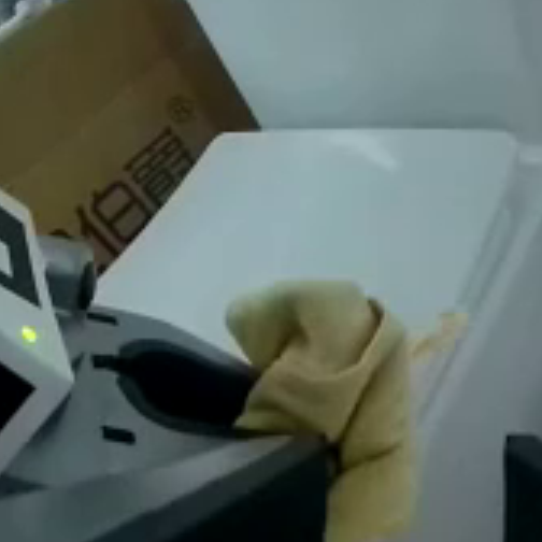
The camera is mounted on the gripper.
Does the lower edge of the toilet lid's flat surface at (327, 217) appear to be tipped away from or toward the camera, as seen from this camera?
toward the camera
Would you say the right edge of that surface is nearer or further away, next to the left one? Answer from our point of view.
nearer
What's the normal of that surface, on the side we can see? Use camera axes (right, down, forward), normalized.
x=-0.58, y=-0.54, z=-0.61
